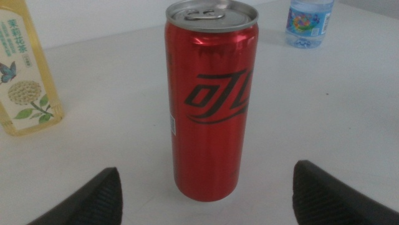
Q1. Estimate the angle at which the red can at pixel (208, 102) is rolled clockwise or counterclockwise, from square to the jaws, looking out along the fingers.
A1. 3 degrees clockwise

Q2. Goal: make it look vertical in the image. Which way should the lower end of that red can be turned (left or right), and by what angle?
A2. turn it 2 degrees right

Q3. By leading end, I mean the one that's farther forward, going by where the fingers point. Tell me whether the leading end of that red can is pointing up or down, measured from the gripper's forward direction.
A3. down

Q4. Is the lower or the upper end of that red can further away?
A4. lower

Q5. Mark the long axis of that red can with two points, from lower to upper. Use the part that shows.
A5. (204, 201) and (212, 0)

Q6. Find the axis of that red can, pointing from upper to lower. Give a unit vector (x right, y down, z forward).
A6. (-0.01, 0.79, 0.61)

